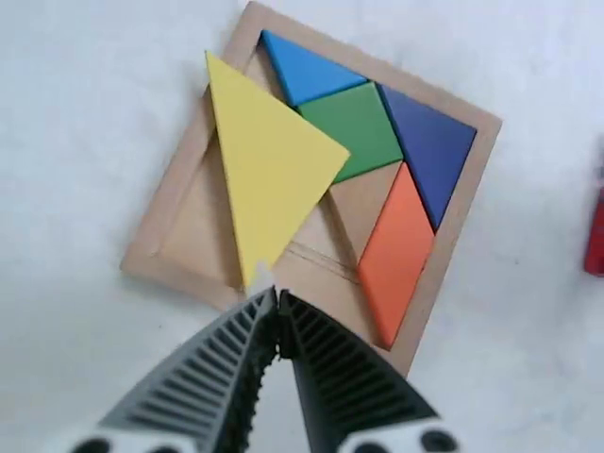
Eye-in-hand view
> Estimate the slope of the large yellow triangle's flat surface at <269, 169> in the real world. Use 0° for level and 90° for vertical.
2°
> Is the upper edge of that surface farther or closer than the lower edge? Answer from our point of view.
farther
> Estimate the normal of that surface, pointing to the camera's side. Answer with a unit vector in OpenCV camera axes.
x=0.15, y=-0.08, z=-0.99
